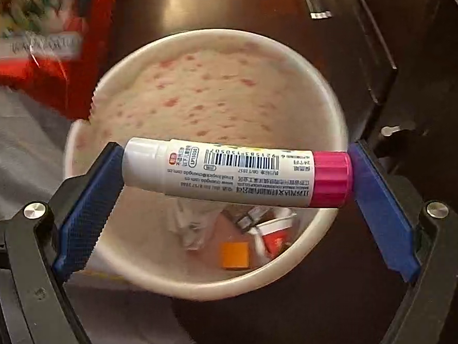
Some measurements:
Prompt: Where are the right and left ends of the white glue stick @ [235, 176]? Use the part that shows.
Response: [353, 183] and [118, 158]

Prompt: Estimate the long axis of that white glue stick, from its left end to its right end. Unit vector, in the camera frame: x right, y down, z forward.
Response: x=0.99, y=0.11, z=-0.05

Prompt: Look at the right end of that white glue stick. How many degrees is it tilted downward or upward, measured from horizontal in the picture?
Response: 6° down

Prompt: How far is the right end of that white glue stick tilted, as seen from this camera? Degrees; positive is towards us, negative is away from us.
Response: 2

